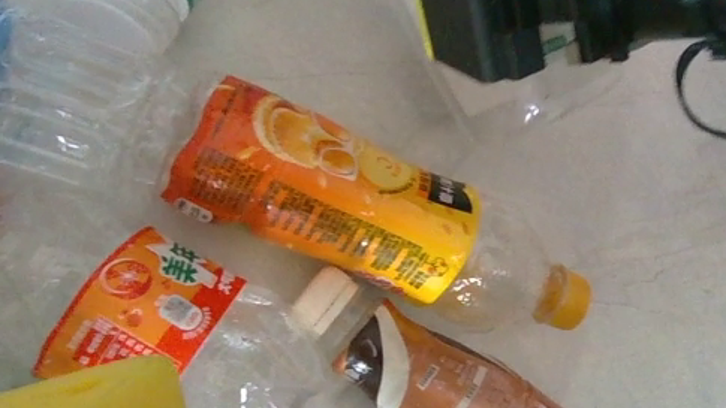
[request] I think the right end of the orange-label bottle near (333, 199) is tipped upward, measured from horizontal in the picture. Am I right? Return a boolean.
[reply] false
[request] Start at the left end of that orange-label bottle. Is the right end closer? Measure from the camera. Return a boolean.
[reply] false
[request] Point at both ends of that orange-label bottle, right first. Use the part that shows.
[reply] (466, 258) and (187, 134)
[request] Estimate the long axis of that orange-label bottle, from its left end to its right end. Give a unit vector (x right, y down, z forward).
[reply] [0.89, 0.41, 0.22]
